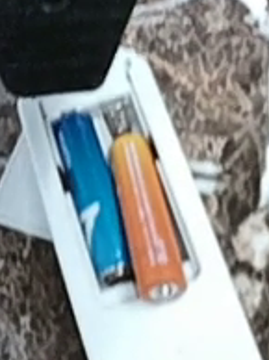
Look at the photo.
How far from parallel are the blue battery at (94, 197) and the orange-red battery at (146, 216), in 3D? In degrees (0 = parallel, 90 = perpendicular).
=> 5°
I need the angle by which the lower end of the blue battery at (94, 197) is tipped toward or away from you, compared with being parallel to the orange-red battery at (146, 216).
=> 3° away
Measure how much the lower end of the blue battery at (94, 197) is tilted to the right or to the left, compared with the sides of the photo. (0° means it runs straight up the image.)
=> 16° right
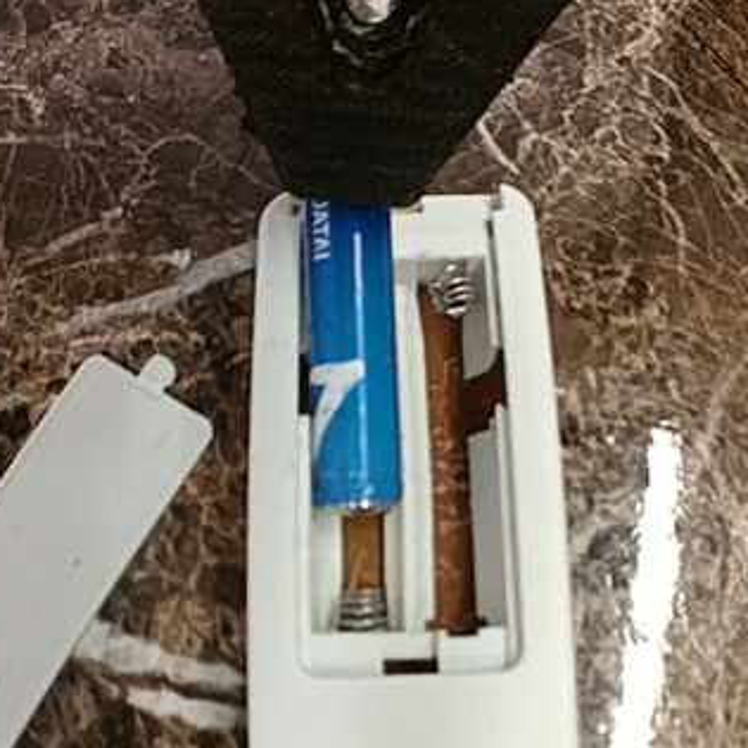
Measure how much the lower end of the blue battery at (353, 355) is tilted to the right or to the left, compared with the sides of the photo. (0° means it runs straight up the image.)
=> 2° right
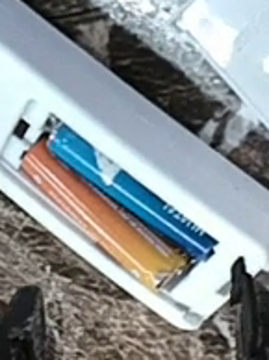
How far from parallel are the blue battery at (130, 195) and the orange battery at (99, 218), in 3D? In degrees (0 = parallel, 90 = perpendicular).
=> 7°
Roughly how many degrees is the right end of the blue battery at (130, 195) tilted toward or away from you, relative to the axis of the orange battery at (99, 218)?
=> 6° away
